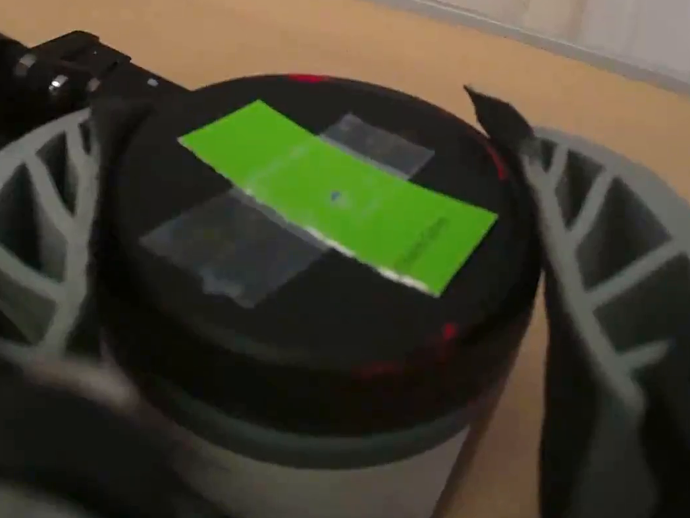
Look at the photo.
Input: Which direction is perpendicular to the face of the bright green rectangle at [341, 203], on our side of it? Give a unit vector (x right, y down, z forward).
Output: [0.08, -0.62, -0.78]
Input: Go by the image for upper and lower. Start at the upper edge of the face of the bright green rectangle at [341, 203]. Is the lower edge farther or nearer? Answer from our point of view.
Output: nearer
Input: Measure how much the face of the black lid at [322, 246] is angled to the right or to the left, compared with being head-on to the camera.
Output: right by 4°
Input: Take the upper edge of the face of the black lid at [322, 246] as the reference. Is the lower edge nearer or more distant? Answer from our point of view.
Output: nearer
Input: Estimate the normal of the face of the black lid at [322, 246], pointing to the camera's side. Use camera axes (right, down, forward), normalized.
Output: [0.07, -0.60, -0.80]
